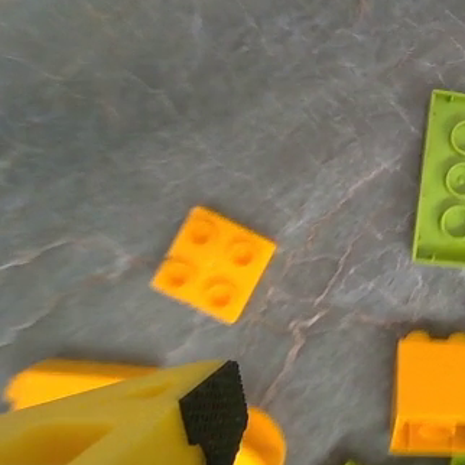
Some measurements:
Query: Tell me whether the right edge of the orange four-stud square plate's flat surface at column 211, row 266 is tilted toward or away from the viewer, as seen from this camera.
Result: toward
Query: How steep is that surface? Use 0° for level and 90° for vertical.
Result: 1 degree
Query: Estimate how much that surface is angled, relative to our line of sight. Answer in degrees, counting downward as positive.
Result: 6
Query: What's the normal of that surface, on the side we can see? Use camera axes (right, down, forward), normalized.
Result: [-0.21, 0.04, -0.98]
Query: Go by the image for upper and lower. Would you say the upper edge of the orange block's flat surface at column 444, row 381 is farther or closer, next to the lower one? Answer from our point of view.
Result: farther
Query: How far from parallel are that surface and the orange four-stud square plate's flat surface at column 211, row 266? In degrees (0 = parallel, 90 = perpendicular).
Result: 44 degrees
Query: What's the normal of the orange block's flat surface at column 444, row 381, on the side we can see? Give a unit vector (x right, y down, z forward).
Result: [-0.11, -0.66, -0.75]
